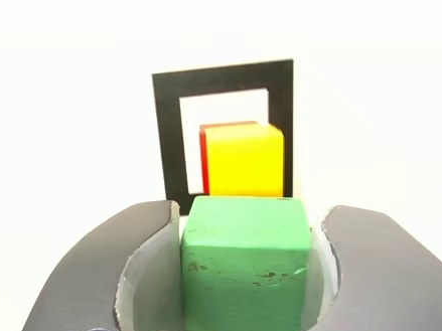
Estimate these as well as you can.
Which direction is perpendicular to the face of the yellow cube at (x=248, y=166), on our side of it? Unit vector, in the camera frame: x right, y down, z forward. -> (0.08, 0.20, -0.98)
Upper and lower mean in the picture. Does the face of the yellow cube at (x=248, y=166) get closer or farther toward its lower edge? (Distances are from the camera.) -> Farther.
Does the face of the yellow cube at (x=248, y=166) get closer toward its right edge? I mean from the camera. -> No.
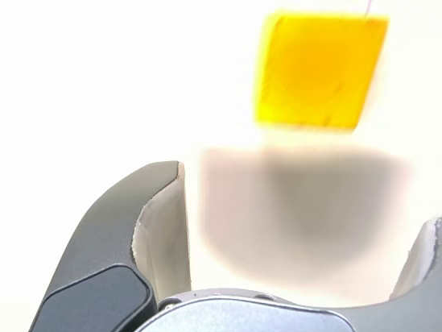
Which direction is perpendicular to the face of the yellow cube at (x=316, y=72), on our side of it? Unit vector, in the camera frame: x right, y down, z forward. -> (-0.09, 0.38, -0.92)
